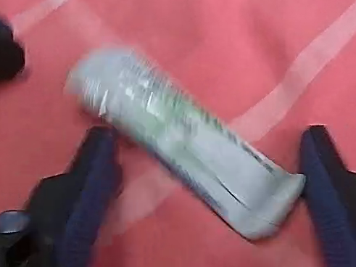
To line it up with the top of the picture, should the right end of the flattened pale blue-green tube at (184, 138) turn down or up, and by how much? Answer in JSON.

{"turn": "up", "degrees": 40}

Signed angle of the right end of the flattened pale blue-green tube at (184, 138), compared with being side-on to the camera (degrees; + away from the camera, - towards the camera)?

-25

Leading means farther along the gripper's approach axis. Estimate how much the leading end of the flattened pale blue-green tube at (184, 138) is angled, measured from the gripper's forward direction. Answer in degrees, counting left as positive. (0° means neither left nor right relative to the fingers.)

50

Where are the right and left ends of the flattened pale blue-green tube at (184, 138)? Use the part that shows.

(286, 219) and (86, 52)

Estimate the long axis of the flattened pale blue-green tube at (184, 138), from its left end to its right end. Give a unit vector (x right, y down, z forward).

(0.70, 0.59, -0.40)

